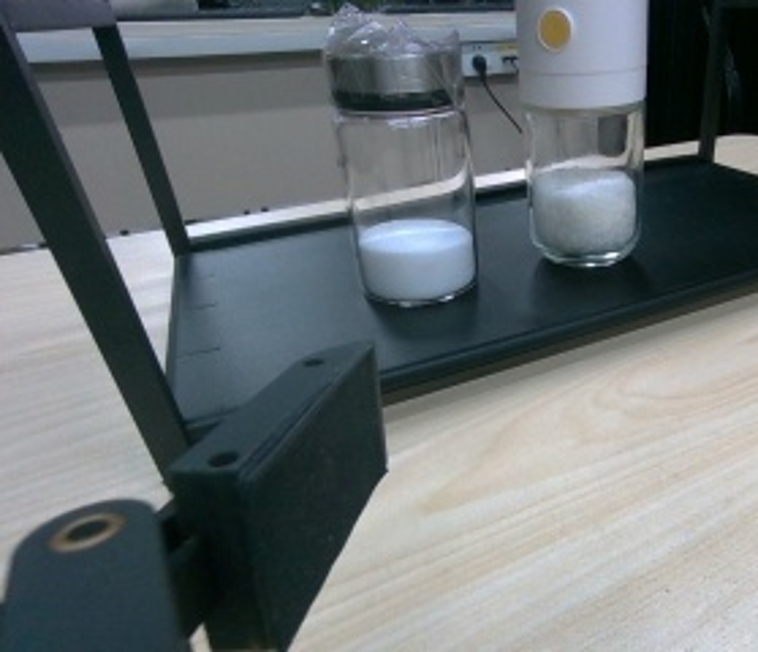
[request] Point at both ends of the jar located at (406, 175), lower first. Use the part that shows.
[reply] (419, 304) and (393, 31)
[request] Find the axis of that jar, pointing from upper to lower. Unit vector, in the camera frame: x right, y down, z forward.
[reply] x=0.12, y=0.88, z=0.47
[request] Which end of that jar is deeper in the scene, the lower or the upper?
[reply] lower
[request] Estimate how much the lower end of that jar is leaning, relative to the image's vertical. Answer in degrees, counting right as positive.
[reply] 5
